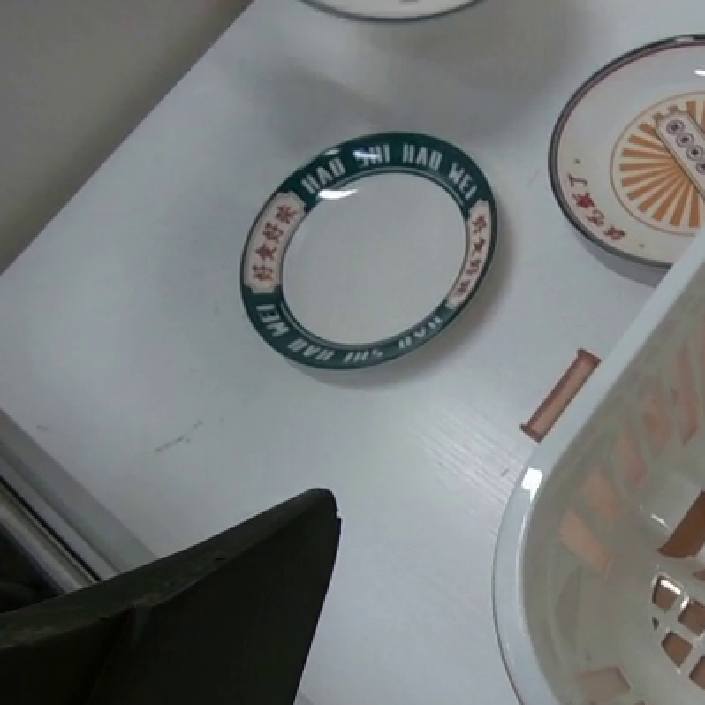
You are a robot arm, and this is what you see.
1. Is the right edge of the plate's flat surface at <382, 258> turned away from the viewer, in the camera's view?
no
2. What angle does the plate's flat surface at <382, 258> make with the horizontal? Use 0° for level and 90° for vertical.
1 degree
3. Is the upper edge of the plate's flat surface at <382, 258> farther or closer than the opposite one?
farther
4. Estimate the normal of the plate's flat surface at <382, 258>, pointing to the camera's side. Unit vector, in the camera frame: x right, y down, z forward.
[-0.44, -0.40, -0.80]
